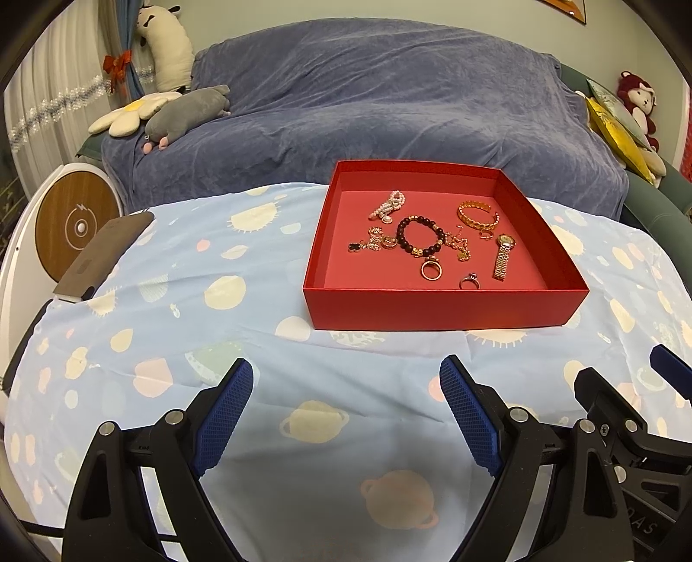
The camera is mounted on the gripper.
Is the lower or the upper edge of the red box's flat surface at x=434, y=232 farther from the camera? Upper.
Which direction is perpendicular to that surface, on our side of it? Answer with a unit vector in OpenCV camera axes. (-0.07, -0.68, -0.73)
